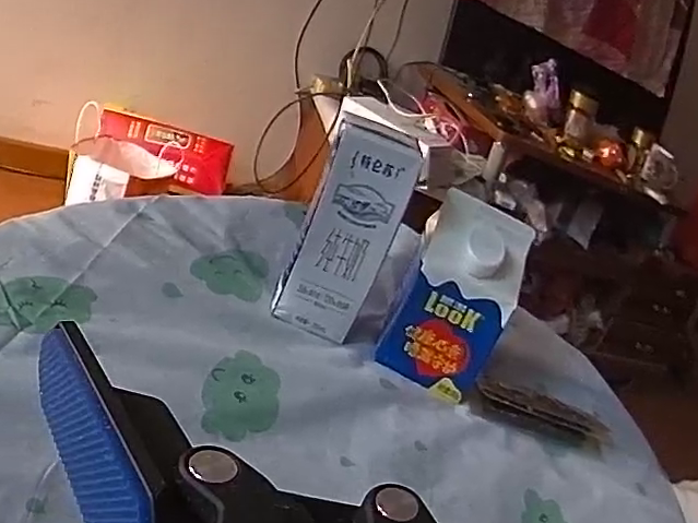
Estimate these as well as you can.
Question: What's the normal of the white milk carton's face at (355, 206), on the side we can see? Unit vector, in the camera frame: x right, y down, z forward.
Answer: x=0.00, y=0.45, z=-0.89

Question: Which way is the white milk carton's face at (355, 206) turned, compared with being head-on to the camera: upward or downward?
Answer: down

